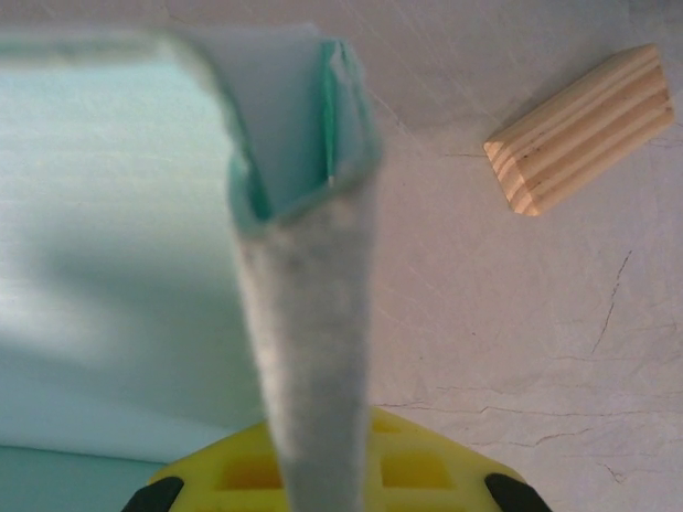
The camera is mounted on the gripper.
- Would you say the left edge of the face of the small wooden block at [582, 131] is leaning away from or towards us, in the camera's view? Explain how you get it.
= Normal (right, down, forward): x=0.22, y=0.21, z=-0.95
Result: towards us
